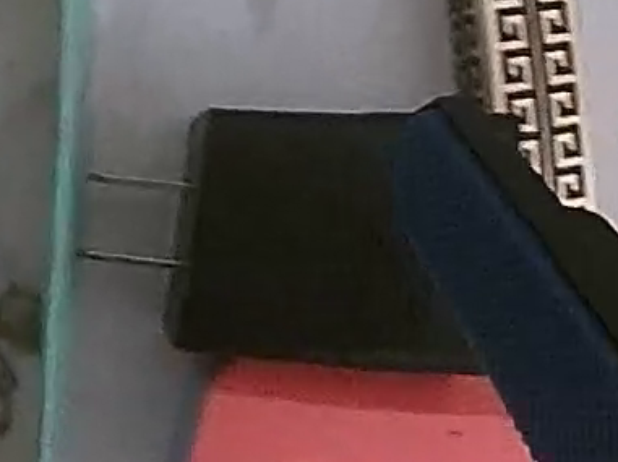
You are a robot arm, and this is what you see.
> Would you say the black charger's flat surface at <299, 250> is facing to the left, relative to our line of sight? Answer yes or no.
No
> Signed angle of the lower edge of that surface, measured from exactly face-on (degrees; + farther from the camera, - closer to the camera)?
6
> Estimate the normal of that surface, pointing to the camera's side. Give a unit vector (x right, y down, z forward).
(0.16, 0.08, -0.98)
